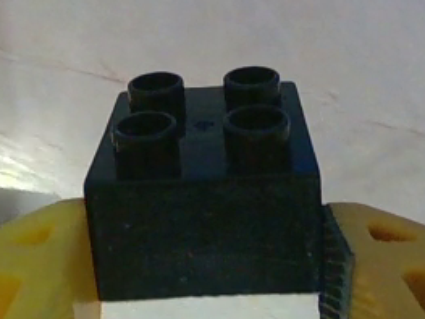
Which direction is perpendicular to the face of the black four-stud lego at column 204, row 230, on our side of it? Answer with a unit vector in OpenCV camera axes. x=-0.05, y=0.47, z=-0.88
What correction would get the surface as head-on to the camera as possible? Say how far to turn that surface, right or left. turn it 4° right
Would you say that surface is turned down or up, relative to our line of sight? down
